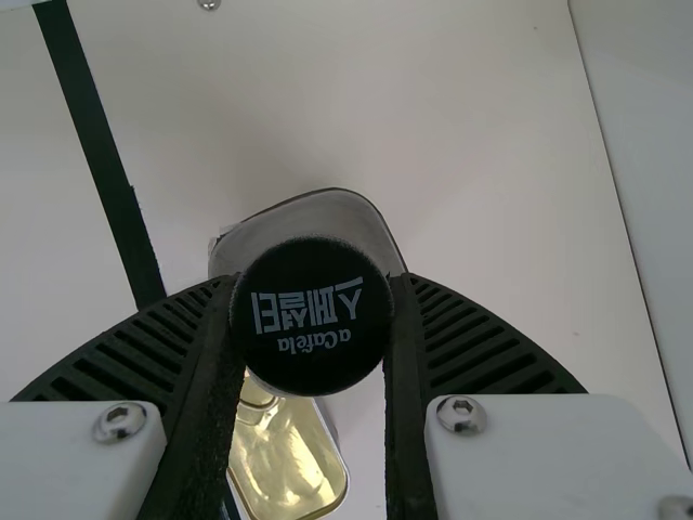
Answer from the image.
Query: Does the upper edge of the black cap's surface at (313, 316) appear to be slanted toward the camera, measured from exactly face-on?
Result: yep
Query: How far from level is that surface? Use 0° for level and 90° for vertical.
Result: 5°
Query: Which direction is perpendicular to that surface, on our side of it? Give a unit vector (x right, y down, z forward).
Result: x=0.06, y=0.09, z=-0.99
